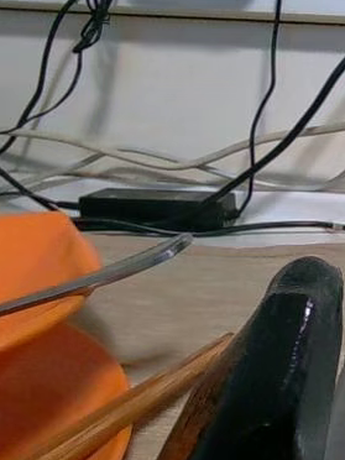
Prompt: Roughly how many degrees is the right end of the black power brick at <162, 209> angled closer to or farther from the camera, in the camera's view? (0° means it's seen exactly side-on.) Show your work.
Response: Ends: right <236, 217>; left <79, 199>
Axis, left to right (right, down, forward): [0.91, 0.12, -0.41]
Result: closer to the camera by 26°

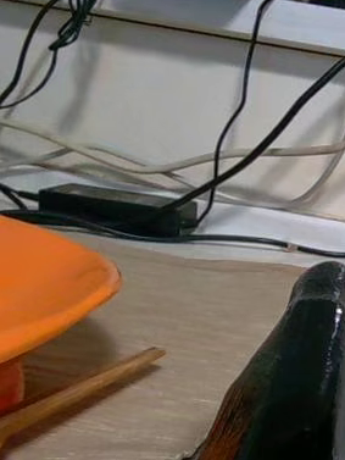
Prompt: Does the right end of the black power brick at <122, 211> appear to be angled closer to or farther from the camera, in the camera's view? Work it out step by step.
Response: Ends: right <195, 228>; left <39, 192>
Axis, left to right (right, down, forward): [0.90, 0.22, -0.38]
Result: closer to the camera

